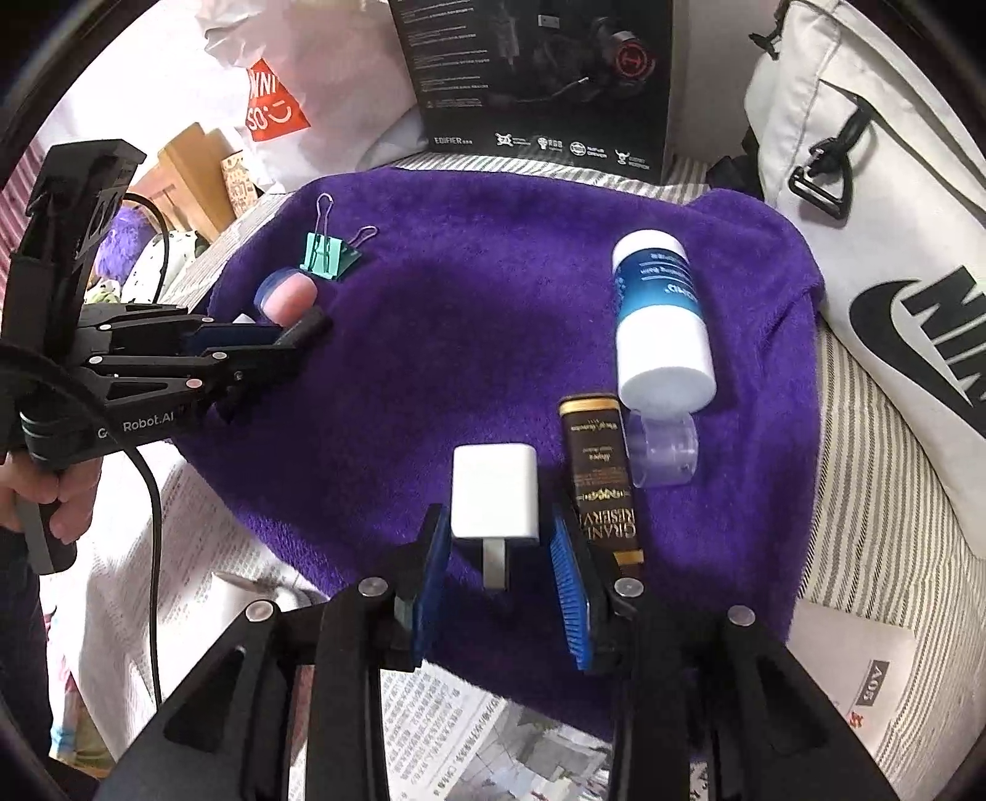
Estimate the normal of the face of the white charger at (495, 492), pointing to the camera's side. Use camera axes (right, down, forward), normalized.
x=-0.16, y=-0.51, z=-0.84
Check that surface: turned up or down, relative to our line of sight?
Up
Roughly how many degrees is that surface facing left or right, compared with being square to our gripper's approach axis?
Left by 11°
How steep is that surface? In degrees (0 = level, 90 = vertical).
3°
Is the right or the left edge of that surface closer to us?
Right
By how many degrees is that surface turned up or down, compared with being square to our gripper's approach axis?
Up by 43°
